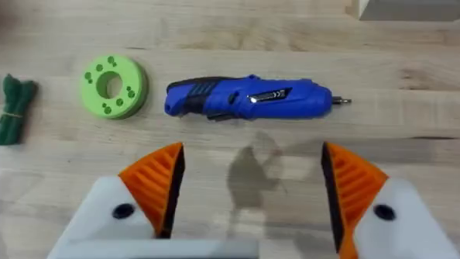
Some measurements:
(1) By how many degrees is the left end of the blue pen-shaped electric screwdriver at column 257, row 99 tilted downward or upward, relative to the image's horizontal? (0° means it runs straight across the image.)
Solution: 2° upward
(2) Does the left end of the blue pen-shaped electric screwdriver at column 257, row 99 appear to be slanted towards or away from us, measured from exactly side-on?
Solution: away from us
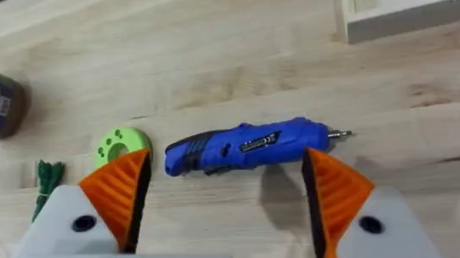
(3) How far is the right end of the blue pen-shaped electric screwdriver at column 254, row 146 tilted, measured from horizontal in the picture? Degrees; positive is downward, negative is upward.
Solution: -8
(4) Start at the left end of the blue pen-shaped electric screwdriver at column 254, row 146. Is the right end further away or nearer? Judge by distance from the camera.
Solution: nearer
